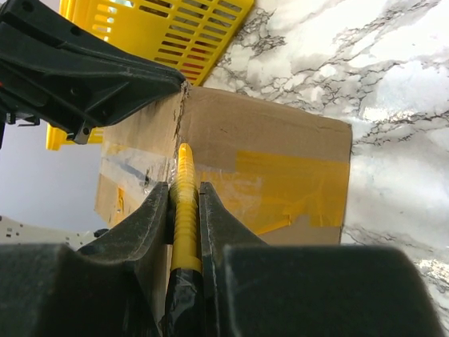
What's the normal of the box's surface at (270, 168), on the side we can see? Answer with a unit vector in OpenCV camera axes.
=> [0.52, 0.12, -0.84]
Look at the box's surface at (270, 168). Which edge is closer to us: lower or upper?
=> upper
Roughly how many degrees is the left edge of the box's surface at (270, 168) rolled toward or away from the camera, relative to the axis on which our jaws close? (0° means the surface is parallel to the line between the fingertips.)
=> 27° toward
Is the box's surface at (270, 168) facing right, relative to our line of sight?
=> yes
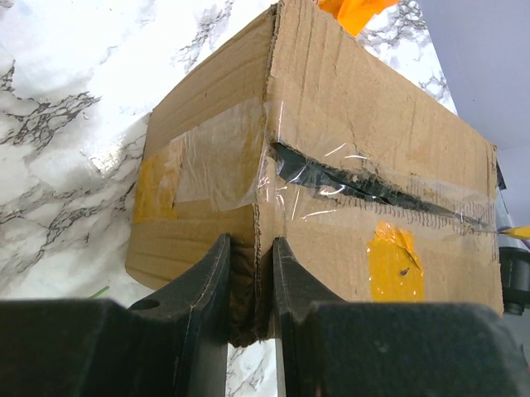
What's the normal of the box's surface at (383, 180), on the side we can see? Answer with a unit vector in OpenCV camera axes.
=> [0.56, -0.05, -0.83]
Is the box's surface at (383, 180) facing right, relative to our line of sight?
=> yes
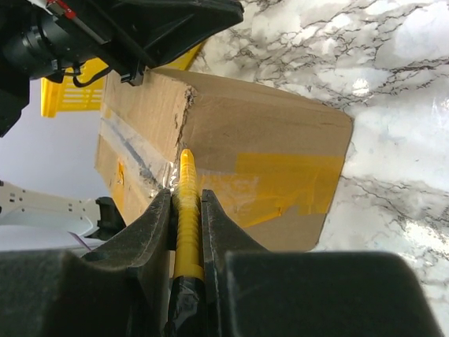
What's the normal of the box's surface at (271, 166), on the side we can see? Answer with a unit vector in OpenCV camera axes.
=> [0.54, 0.34, -0.77]
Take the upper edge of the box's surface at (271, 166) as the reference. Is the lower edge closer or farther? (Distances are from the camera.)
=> farther
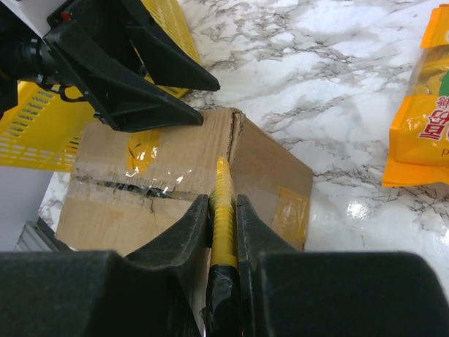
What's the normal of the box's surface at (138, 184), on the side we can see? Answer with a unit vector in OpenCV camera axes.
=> [-0.58, -0.26, -0.78]
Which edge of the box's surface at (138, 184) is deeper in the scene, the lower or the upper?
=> upper
